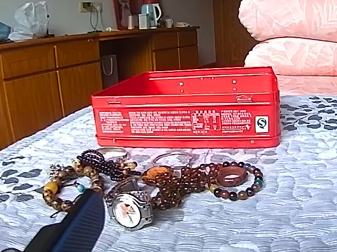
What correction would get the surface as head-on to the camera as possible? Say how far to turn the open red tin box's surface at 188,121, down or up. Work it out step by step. Normal (right, down, forward): [-0.28, 0.30, -0.91]
Result: turn it up by 17 deg
